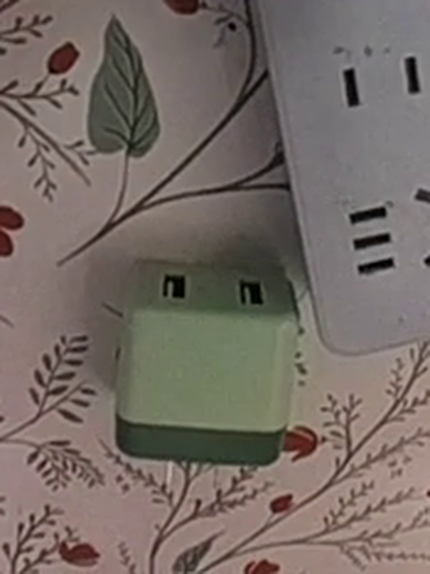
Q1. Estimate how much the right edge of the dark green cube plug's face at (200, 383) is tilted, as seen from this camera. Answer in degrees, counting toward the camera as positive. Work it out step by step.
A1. Normal (right, down, forward): x=0.02, y=0.44, z=-0.90
Result: 0

